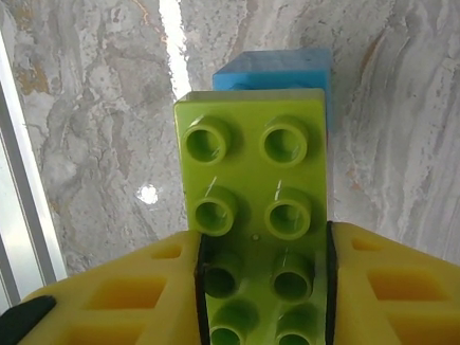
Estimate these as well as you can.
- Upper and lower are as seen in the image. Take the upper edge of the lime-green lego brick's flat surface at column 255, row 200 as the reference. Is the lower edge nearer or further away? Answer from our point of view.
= further away
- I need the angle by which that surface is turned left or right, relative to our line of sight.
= left by 9°
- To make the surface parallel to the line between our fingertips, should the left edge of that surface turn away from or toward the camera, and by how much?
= turn it toward the camera by 7°
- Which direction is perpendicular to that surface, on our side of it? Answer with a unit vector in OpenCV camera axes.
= x=-0.19, y=0.41, z=-0.89
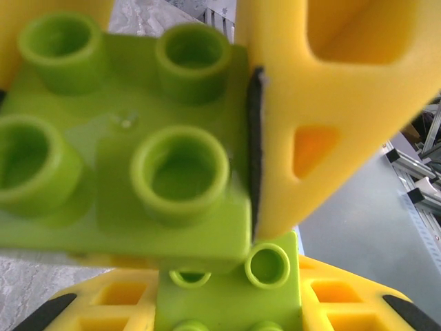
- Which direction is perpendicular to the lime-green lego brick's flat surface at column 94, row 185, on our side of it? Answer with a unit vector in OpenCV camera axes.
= x=0.06, y=-0.32, z=-0.95
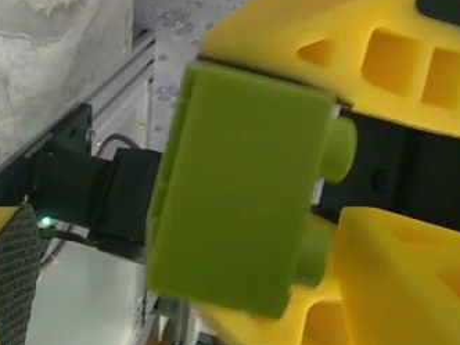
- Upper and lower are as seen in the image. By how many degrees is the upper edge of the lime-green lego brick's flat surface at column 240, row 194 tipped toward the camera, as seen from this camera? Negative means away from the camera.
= 15
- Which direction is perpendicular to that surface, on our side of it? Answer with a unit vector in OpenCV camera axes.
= x=0.07, y=0.21, z=-0.97
